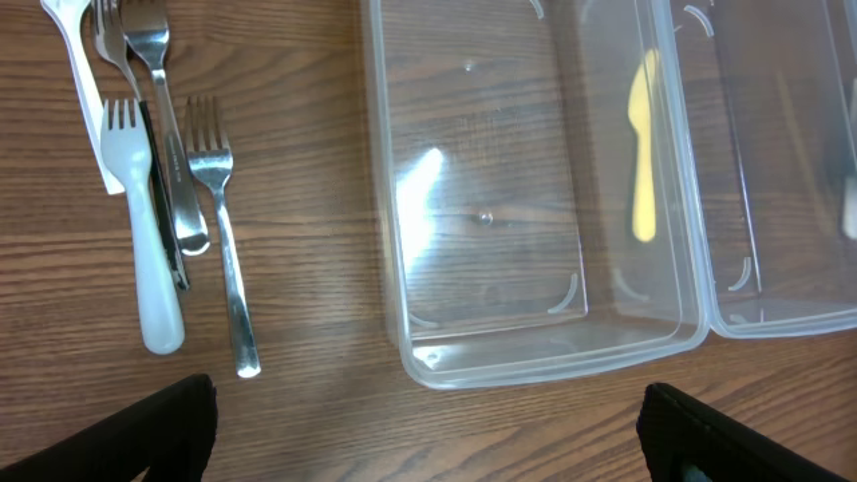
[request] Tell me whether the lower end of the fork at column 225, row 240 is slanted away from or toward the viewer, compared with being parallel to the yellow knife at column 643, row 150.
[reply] Toward
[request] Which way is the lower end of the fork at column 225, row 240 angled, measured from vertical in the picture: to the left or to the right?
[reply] Right
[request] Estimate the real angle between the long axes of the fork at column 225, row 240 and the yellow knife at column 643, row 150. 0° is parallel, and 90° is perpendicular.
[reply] 11°
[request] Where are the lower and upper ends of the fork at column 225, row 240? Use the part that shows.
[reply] column 250, row 377 and column 200, row 98
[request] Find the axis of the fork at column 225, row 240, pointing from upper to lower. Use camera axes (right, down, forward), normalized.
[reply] [0.19, 0.98, -0.03]
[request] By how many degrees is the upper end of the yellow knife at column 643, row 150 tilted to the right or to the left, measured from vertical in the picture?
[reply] Left by 2°
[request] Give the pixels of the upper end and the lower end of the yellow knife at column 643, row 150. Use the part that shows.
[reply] column 639, row 52 and column 645, row 241
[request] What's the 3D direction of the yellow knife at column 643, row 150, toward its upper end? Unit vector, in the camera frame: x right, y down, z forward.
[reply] [-0.09, -0.99, -0.12]
